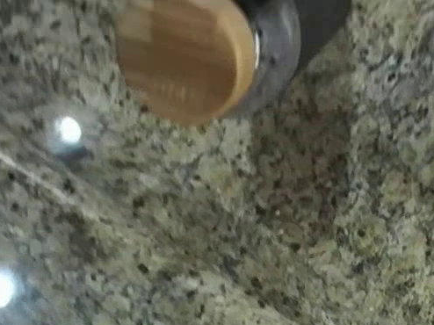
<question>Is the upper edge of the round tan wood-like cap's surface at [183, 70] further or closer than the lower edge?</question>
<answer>closer</answer>
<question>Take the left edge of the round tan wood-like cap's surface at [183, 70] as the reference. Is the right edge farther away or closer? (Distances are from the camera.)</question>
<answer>closer</answer>
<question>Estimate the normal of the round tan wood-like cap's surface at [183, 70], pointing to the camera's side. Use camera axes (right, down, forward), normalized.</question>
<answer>(-0.30, 0.29, -0.91)</answer>
